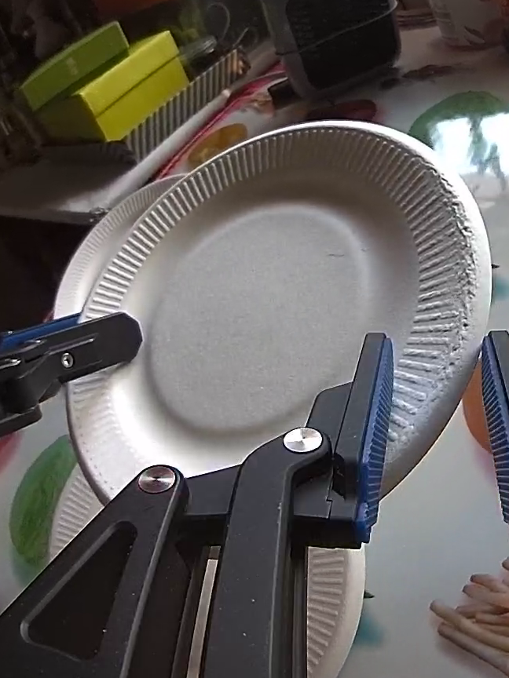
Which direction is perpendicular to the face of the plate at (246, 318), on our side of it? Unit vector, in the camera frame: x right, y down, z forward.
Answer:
(-0.53, -0.40, -0.75)
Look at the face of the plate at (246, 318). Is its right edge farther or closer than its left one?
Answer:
closer
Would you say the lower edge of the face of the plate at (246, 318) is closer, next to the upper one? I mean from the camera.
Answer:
yes
